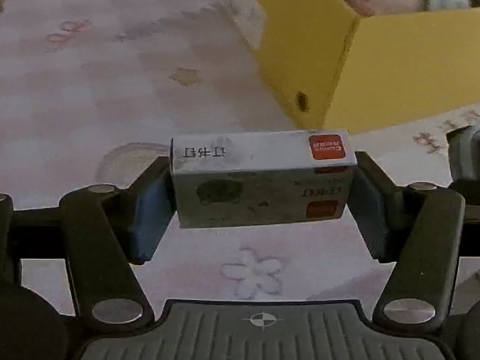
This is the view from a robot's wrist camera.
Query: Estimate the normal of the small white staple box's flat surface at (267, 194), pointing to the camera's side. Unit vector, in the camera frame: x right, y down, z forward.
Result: x=0.06, y=0.72, z=-0.69
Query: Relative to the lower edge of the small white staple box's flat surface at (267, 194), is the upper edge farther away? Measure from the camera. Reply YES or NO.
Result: NO
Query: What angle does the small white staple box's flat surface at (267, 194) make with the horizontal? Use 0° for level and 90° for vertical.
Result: 86 deg
